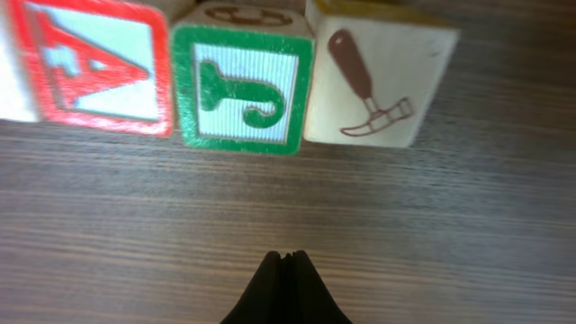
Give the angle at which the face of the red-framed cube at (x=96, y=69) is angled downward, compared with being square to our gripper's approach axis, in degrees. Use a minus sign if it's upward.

11

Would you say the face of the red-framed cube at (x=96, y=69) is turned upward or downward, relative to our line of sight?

down

